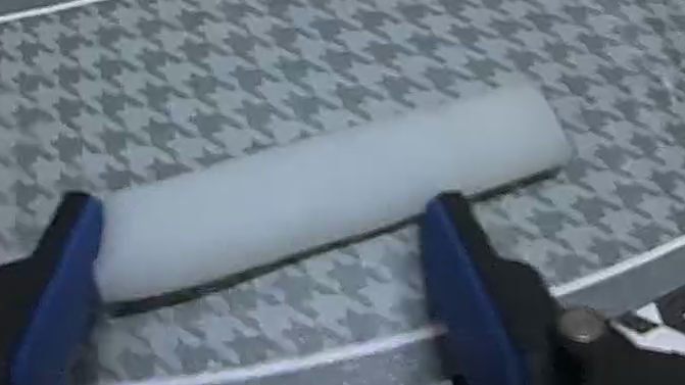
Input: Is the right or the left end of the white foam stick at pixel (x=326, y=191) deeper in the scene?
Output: The right end
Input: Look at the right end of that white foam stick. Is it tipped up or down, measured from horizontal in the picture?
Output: Up
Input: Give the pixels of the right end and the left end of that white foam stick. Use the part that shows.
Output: (x=558, y=111) and (x=89, y=255)
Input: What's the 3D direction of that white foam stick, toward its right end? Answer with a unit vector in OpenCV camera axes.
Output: (0.94, -0.29, 0.17)
